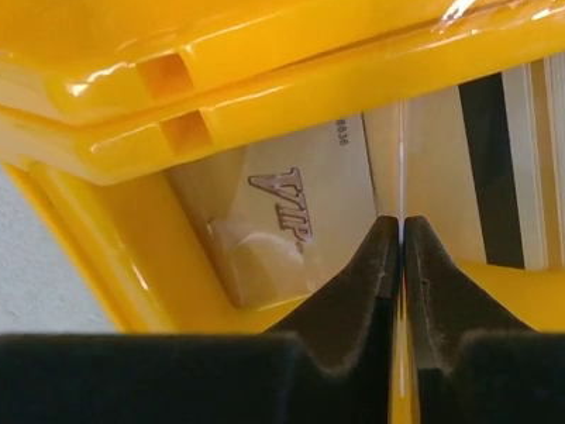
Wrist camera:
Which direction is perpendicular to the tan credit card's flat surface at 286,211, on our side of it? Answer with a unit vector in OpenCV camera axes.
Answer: x=-0.03, y=0.56, z=-0.83
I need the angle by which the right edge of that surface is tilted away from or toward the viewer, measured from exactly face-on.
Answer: 2° toward the viewer.
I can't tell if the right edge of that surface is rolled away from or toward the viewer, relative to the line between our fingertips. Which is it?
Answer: Away from the viewer.
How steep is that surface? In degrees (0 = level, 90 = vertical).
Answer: 5°.
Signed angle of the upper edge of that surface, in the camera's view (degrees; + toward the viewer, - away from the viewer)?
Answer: 34
